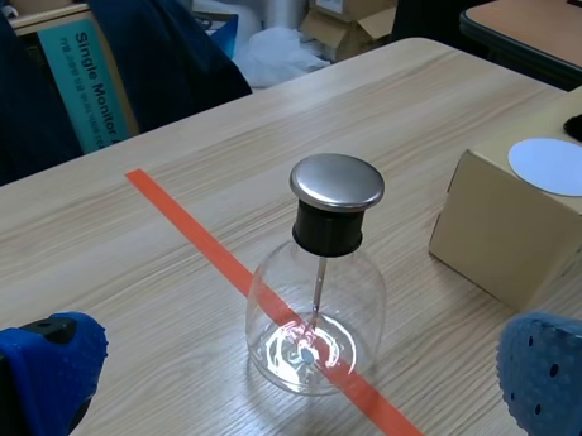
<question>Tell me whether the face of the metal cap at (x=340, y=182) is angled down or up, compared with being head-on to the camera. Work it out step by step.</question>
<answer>Normal (right, down, forward): (0.05, -0.77, -0.64)
Result: Up.</answer>
